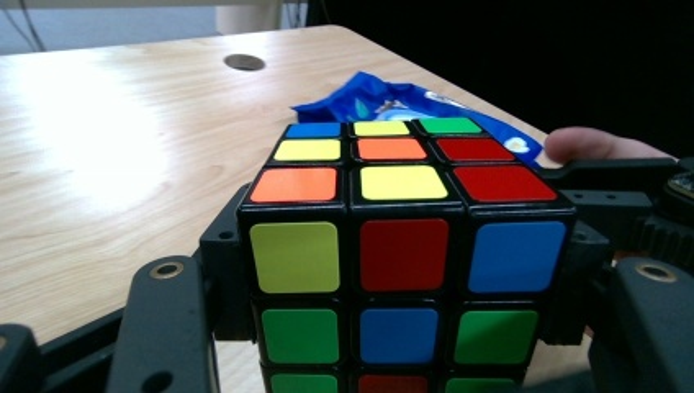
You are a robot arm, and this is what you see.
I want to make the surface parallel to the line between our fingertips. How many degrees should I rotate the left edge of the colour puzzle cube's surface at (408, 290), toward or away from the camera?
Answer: Turn it toward the camera by 2 degrees.
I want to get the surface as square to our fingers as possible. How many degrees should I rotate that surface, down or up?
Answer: Turn it up by 6 degrees.
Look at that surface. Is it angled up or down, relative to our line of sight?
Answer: Down.
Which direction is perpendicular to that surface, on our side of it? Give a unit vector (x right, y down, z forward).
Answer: (-0.04, 0.42, -0.91)
